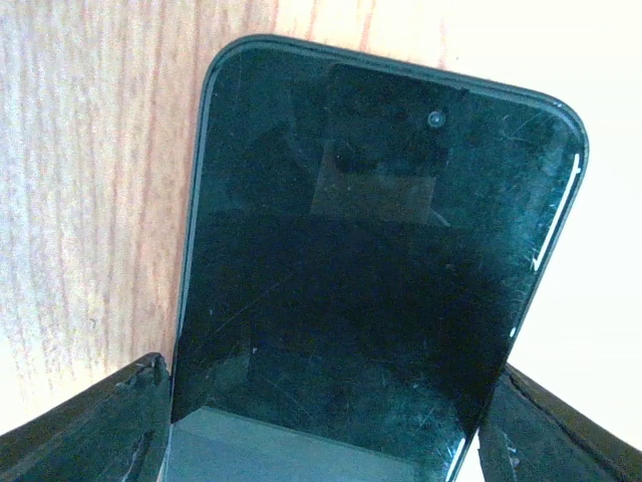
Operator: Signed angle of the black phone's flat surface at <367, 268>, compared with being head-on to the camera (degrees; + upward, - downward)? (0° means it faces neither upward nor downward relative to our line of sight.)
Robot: -21
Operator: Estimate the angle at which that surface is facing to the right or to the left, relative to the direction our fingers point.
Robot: 4° left
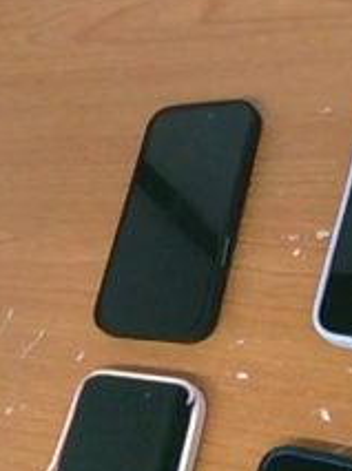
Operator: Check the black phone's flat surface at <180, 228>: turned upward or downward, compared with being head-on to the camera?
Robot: Up
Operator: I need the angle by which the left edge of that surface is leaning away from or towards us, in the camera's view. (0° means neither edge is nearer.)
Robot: 31° away
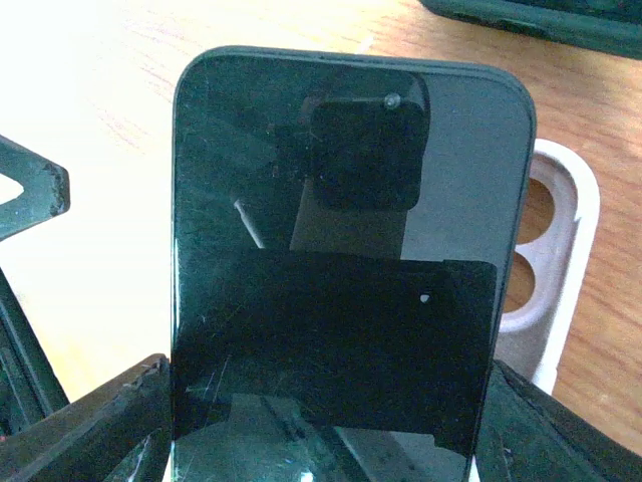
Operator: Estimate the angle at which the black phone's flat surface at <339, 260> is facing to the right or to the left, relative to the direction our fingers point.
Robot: 2° left
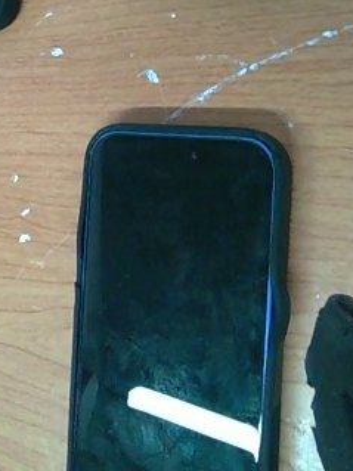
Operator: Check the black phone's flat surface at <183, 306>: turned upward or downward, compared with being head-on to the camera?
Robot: Down
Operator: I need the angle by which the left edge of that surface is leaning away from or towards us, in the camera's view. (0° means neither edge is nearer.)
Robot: 26° away
